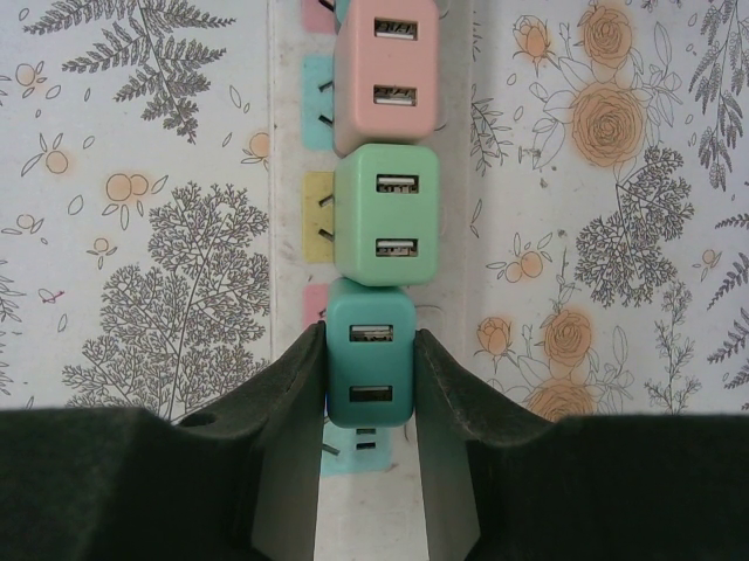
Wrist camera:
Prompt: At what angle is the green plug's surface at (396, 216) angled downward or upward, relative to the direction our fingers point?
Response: Upward by 45°

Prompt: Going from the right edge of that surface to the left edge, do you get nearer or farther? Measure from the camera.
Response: Nearer

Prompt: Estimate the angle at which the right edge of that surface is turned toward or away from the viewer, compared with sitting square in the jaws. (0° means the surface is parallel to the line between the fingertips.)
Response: Away from the viewer by 10°

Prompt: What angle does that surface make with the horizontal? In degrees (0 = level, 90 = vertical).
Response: 1°

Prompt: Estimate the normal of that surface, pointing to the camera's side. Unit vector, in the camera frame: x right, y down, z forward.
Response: x=0.16, y=0.09, z=-0.98

